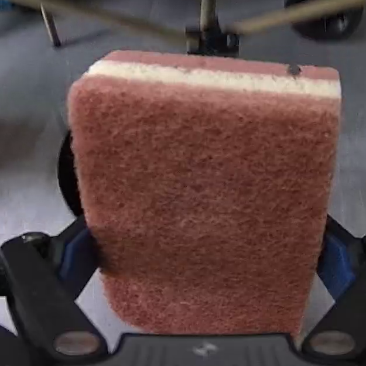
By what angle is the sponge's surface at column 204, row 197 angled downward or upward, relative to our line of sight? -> Down by 32°.
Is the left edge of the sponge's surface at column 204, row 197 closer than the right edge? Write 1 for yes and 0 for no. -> 0
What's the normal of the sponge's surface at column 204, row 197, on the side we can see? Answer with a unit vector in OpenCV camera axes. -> [-0.20, 0.50, -0.85]
